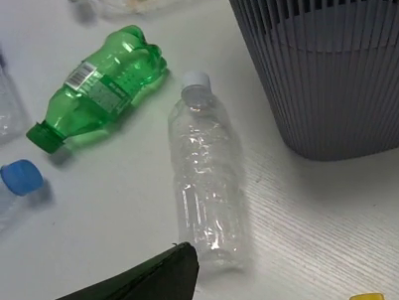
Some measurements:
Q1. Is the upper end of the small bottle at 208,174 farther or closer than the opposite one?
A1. Farther.

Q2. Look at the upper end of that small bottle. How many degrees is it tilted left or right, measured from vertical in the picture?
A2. 9° left.

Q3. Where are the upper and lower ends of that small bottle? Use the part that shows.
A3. 192,71 and 224,270

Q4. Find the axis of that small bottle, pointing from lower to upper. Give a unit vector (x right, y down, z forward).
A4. [-0.12, -0.89, 0.44]

